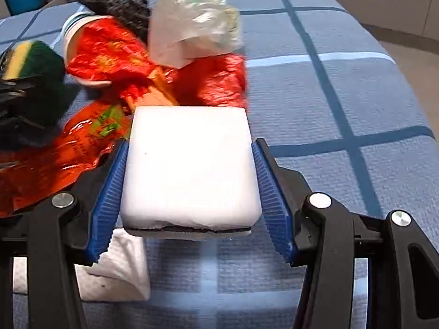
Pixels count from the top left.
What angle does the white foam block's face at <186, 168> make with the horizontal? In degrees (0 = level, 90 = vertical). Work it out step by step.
Normal (right, down, forward): (0.09, -0.52, -0.85)
Up: (-0.08, -0.55, -0.83)
Result: 10°

